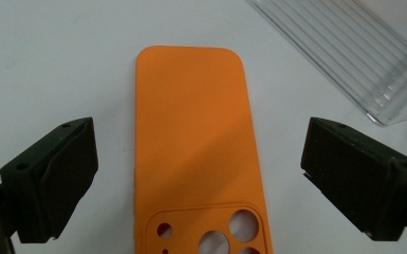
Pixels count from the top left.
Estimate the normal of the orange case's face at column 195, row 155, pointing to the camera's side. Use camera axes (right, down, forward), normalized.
(0.21, -0.34, -0.92)
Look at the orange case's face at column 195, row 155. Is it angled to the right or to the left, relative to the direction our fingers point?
to the right
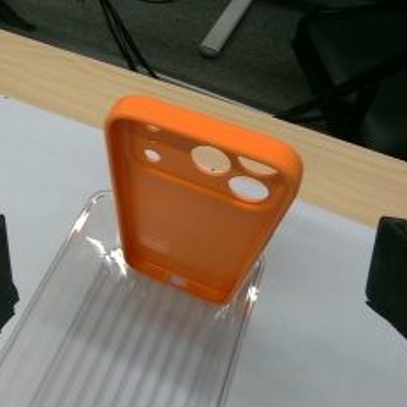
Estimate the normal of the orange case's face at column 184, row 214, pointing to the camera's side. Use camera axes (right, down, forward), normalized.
(-0.33, 0.77, -0.55)
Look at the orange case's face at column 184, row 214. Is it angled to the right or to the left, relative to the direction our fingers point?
to the left
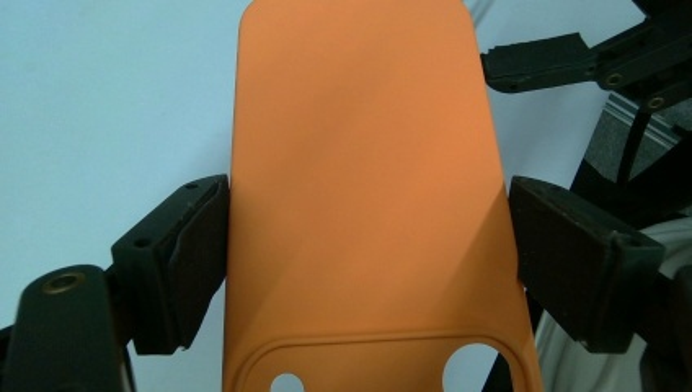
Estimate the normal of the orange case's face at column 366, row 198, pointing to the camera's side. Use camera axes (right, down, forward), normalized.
(0.00, -0.24, -0.97)
